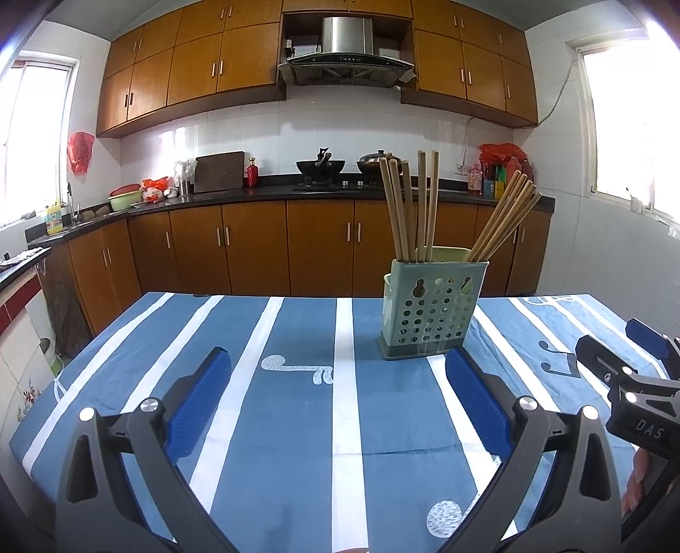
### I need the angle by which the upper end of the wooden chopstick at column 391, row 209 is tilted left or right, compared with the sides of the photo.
10° left

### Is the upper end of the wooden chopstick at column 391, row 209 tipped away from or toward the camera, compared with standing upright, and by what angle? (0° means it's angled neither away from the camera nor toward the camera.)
24° toward

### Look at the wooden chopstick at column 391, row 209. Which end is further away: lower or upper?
lower

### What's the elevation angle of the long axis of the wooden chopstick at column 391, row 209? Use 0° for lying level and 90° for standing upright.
63°

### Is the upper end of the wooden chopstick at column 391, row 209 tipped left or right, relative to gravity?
left

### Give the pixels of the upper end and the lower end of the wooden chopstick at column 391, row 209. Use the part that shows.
column 382, row 157 and column 399, row 261

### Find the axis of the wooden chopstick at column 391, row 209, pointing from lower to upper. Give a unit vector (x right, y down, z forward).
(-0.26, -0.70, -0.67)

